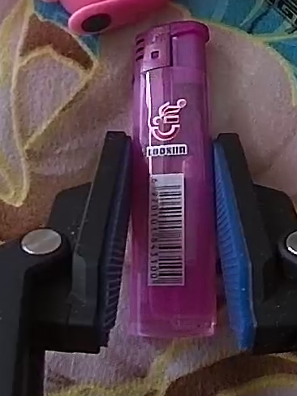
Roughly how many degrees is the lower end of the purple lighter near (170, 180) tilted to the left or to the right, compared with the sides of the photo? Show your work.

Ends: lower (169, 337); upper (170, 21)
Result: 0°

